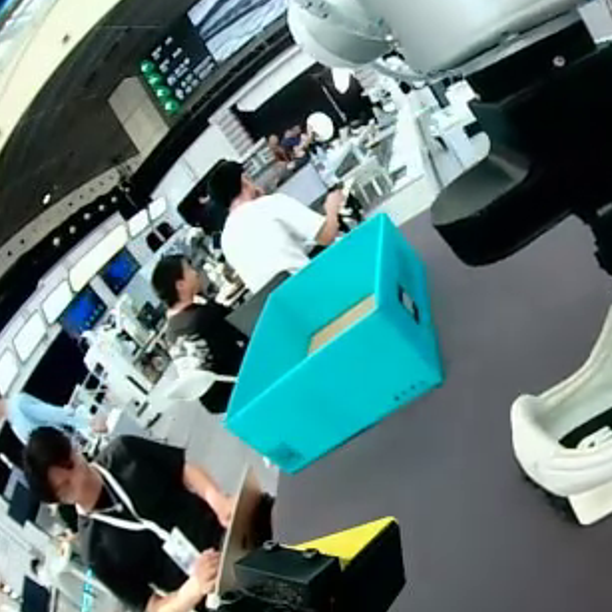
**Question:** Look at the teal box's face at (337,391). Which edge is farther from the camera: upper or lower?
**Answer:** lower

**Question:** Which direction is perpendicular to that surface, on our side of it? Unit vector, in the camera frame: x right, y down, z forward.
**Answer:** [-0.13, 0.51, -0.85]

